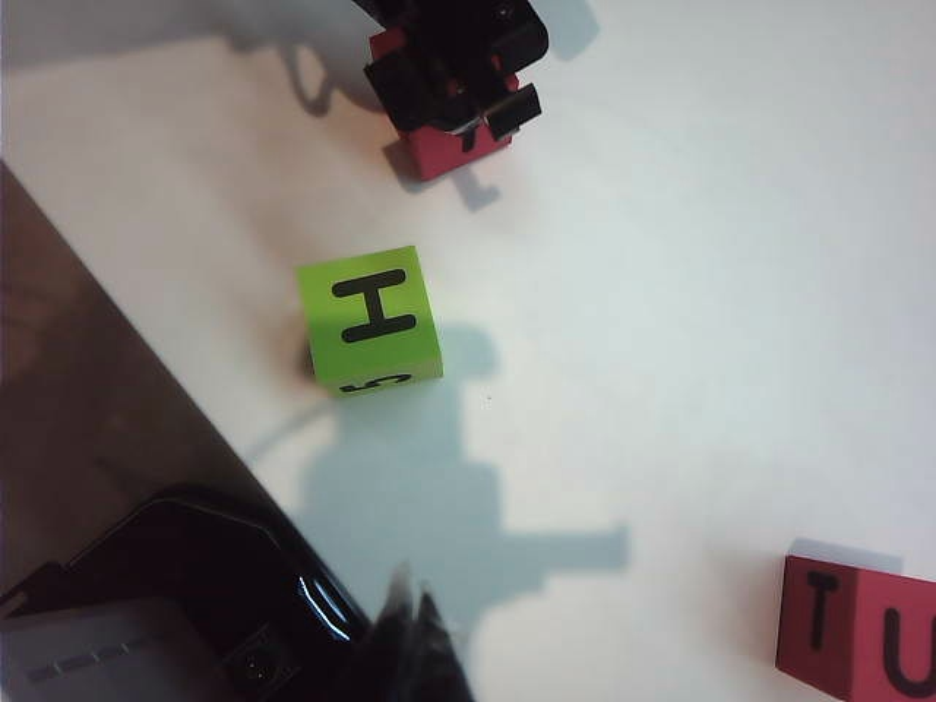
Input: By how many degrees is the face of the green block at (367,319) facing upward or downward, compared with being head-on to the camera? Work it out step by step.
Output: Normal (right, down, forward): [0.04, -0.21, -0.98]
Result: Up by 15°.
